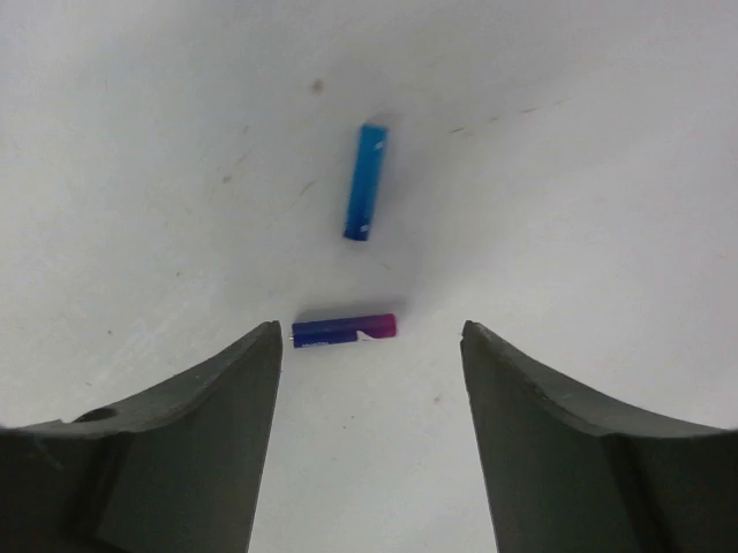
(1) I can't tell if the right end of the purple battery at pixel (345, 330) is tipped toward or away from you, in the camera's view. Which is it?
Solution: Away
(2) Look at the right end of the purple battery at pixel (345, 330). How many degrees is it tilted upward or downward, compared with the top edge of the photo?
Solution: Up by 6 deg
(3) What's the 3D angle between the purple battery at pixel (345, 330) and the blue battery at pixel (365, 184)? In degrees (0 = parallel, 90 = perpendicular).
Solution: 80 deg
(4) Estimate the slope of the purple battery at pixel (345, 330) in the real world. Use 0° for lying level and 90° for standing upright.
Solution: 2 deg
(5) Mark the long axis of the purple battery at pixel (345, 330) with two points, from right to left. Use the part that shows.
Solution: (396, 325) and (292, 336)
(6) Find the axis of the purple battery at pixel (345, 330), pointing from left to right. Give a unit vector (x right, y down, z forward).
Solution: (0.97, -0.08, 0.23)
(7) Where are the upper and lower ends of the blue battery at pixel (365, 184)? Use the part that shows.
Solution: (375, 125) and (355, 240)
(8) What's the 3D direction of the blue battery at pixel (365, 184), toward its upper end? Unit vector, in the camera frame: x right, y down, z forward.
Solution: (0.17, -0.95, -0.25)
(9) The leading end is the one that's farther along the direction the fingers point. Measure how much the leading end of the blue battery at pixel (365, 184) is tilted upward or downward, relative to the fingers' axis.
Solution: Up by 54 deg
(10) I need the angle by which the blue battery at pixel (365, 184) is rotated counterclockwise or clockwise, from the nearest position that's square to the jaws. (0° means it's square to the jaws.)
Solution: CW by 13 deg
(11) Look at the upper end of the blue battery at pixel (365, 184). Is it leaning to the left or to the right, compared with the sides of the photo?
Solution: Right
